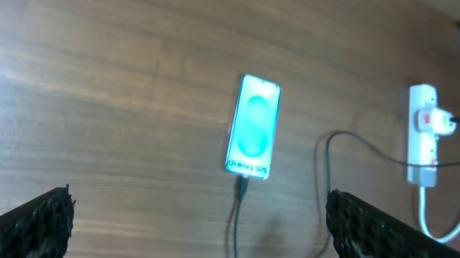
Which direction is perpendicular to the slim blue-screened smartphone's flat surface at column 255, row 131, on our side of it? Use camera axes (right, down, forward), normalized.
[0.44, -0.05, -0.89]
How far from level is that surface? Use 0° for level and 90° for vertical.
2 deg
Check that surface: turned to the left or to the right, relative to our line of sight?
Right
